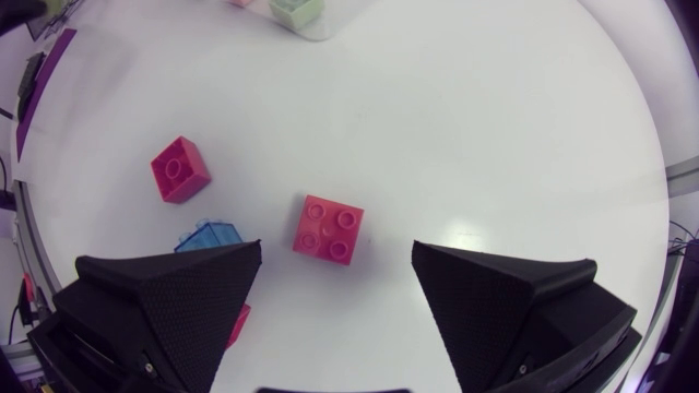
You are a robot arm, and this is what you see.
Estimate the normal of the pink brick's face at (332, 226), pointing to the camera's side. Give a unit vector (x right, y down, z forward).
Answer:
x=0.01, y=-0.11, z=-0.99
